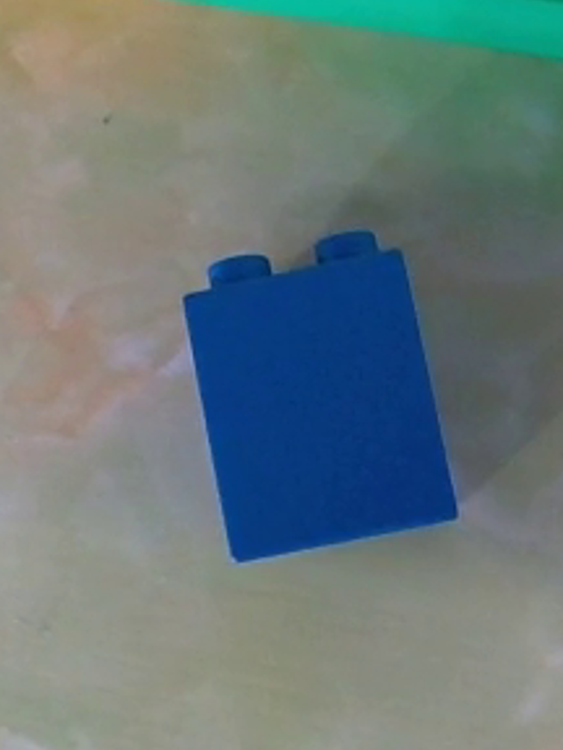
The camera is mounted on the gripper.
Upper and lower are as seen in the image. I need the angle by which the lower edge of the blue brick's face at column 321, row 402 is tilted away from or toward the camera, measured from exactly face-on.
toward the camera by 5°
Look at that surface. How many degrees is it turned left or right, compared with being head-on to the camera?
left by 5°
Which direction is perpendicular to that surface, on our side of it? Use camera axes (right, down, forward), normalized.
[-0.12, -0.12, -0.99]
